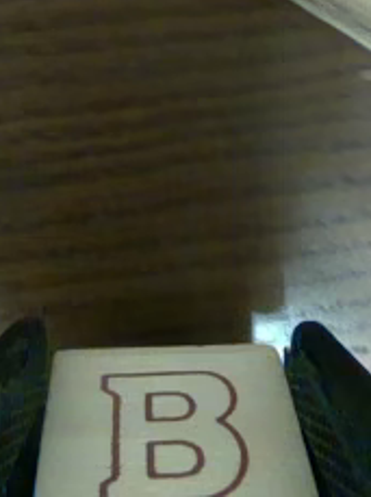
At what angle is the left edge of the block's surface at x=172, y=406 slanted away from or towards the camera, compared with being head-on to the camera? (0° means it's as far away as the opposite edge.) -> 1° towards
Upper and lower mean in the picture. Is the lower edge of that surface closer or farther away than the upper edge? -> closer
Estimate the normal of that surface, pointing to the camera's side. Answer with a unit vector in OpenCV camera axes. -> [0.02, -0.82, -0.57]
